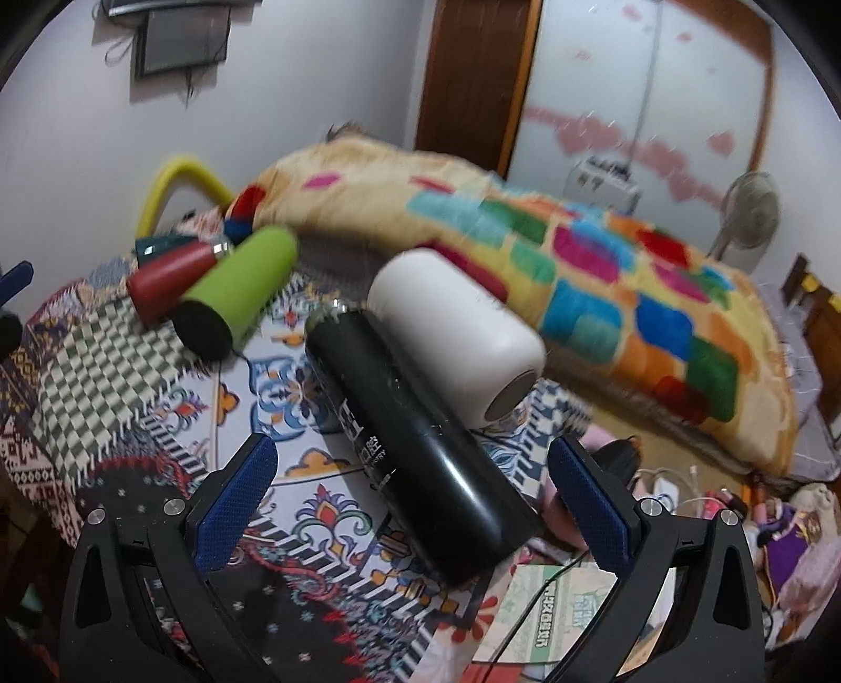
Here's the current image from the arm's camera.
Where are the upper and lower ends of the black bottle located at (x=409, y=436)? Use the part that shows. (x=325, y=303) and (x=498, y=563)
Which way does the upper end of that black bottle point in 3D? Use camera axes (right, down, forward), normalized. [-0.52, -0.63, 0.57]
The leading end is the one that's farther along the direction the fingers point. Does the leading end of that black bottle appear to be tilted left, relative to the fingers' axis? Yep
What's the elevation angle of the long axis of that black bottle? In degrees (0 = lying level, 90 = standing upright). 1°
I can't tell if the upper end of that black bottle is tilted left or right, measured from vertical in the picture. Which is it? Left
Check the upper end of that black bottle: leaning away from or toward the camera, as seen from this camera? Away
